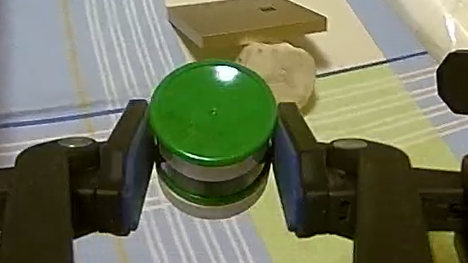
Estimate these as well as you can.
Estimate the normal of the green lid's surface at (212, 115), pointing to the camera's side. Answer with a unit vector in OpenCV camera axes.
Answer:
[-0.01, -0.50, -0.87]
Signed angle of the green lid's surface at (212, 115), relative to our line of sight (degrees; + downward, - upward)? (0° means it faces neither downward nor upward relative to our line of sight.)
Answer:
-32
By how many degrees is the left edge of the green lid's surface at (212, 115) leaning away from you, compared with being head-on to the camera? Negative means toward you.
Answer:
3
